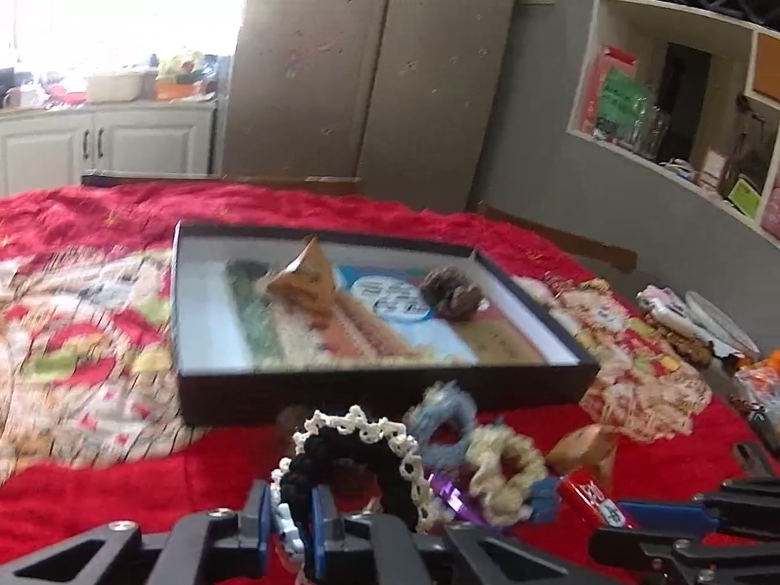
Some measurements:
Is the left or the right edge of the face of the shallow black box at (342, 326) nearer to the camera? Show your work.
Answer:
Normal (right, down, forward): (0.26, -0.85, -0.46)
Result: the left edge
